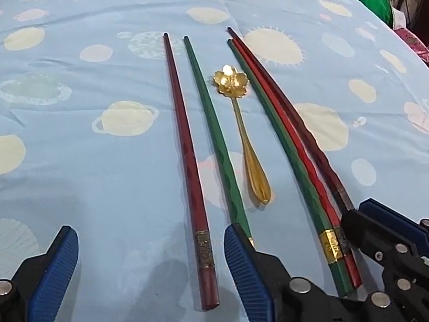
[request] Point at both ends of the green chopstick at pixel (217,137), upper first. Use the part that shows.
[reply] (185,36) and (243,240)
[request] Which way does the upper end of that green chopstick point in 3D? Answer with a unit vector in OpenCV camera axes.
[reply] [-0.20, -0.80, 0.56]
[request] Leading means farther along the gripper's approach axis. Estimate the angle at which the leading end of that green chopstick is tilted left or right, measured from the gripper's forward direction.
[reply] left by 5 degrees
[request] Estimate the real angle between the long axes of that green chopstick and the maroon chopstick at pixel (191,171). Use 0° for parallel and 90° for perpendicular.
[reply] 1 degree
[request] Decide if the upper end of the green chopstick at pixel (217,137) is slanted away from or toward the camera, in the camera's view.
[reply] away from the camera
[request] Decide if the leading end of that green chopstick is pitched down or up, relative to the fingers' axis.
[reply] up
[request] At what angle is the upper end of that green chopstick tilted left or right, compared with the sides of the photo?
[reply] left by 16 degrees
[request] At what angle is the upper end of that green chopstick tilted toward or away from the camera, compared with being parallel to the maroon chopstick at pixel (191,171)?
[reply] 0 degrees
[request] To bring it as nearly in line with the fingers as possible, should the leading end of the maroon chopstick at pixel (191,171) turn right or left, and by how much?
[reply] turn it right by 4 degrees
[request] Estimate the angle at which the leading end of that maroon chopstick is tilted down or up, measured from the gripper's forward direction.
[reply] up by 36 degrees
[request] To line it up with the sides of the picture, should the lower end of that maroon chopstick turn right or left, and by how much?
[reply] turn it left by 10 degrees
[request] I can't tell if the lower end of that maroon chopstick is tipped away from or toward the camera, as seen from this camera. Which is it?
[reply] toward the camera
